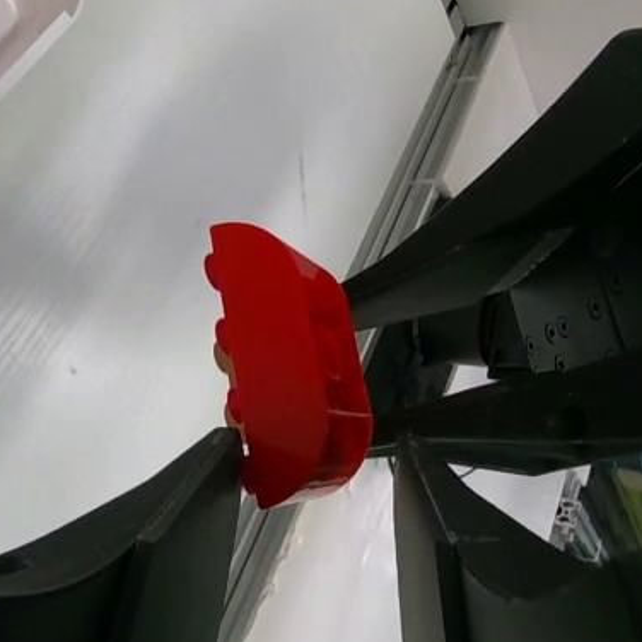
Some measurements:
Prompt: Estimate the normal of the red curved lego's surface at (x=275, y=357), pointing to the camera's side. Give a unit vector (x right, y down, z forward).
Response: (-0.27, -0.19, -0.94)

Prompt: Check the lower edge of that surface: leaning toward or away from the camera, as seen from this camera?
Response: toward

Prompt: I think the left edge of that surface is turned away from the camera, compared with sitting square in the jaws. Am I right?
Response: yes

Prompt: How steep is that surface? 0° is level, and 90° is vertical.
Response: 69 degrees

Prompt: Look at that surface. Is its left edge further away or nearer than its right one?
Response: further away

